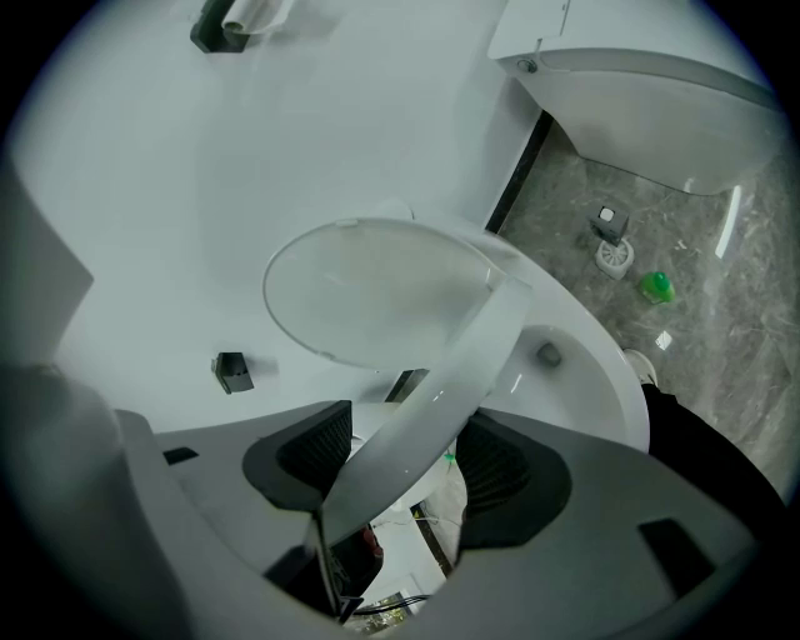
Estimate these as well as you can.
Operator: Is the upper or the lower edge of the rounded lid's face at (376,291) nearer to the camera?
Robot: the upper edge
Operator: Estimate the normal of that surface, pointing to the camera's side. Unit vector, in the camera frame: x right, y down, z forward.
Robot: x=0.19, y=0.66, z=-0.73
